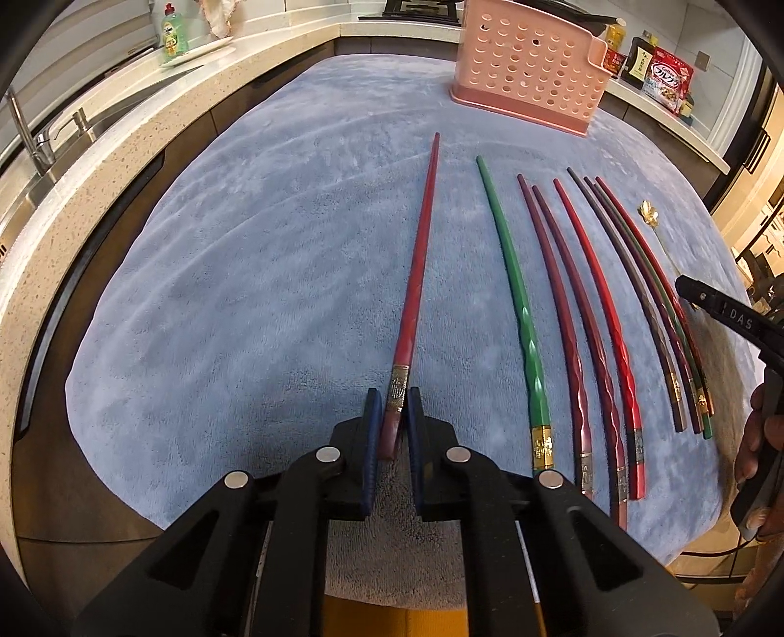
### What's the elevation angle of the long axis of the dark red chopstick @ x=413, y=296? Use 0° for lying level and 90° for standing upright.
0°

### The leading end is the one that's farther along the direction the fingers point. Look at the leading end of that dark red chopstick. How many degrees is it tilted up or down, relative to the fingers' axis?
up by 47°

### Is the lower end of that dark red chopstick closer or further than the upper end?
closer

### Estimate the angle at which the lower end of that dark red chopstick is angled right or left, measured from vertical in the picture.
left by 9°

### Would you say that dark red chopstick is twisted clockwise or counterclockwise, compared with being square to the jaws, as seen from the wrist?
clockwise

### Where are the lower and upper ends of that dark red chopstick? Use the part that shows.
x=385, y=459 and x=437, y=132

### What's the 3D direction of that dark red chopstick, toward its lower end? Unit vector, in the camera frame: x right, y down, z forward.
[-0.17, 0.87, -0.46]

